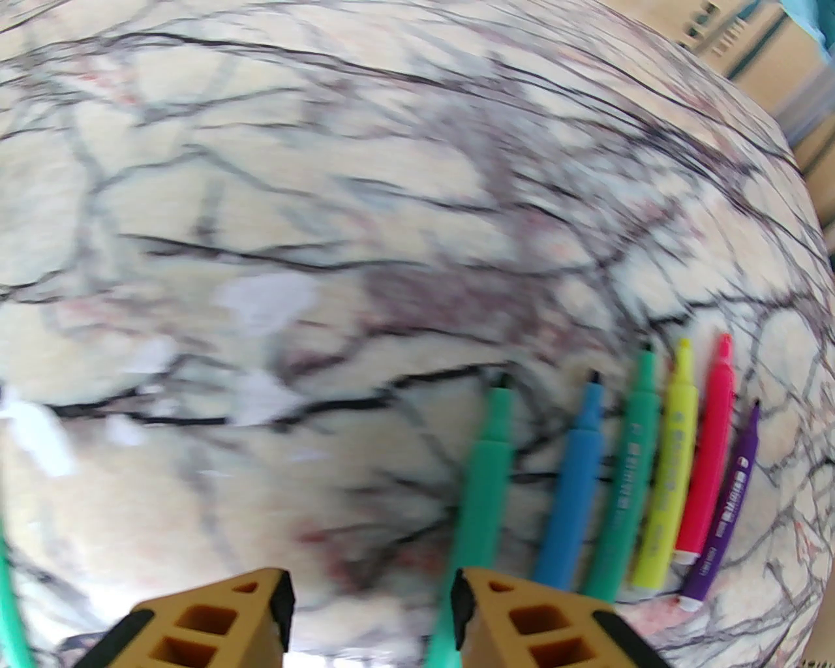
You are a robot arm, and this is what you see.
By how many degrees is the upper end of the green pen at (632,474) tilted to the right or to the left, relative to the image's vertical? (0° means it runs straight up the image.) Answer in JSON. {"direction": "right", "degrees": 11}
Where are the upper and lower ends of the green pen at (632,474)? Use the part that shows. (649,343) and (598,600)
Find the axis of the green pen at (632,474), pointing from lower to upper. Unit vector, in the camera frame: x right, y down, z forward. [0.25, -0.91, 0.32]
